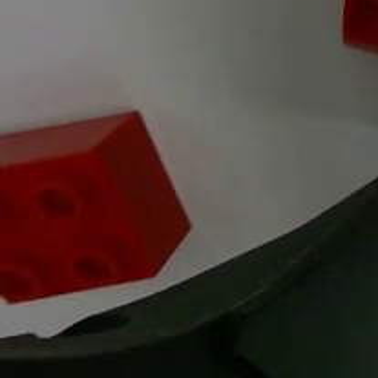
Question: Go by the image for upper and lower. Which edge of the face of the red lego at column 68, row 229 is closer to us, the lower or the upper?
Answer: The upper edge

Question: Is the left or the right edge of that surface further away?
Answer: The left edge

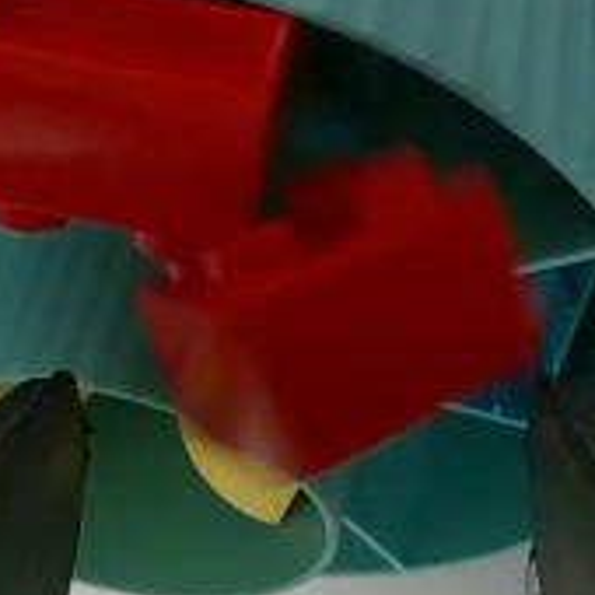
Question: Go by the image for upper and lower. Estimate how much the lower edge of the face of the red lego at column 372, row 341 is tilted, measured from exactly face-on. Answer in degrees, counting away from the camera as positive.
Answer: 33

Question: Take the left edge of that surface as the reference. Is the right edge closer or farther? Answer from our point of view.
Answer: Farther

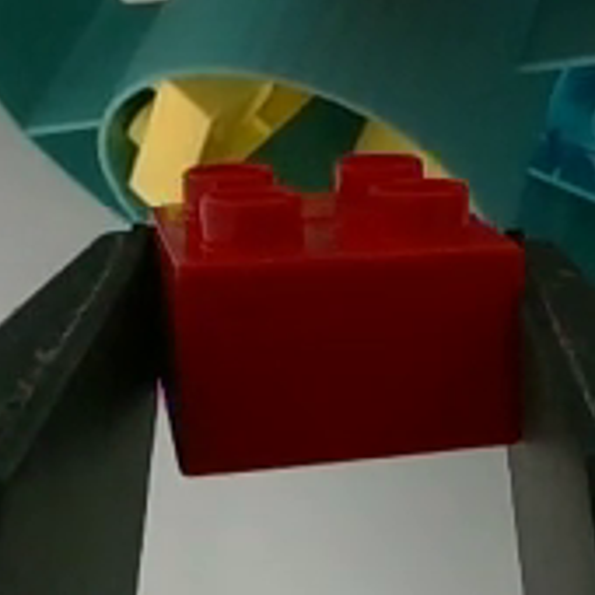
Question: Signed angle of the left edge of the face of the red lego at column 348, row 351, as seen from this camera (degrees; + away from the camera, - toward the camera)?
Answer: -11

